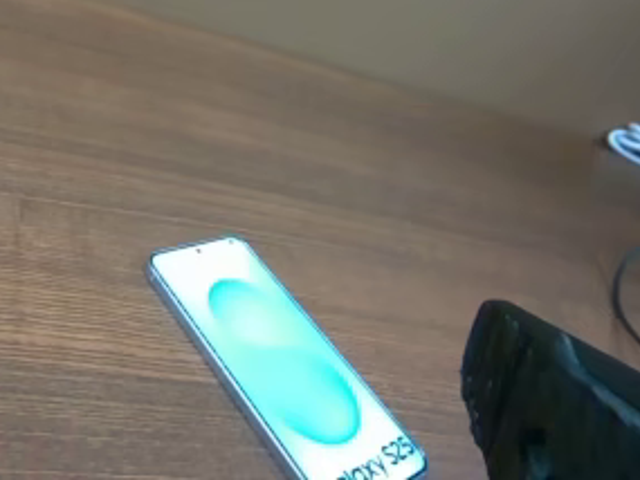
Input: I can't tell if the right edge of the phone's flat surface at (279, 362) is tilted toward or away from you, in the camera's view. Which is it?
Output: away
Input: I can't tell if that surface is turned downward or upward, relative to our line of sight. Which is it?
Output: up
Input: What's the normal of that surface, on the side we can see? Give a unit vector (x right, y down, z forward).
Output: [0.47, -0.70, -0.54]
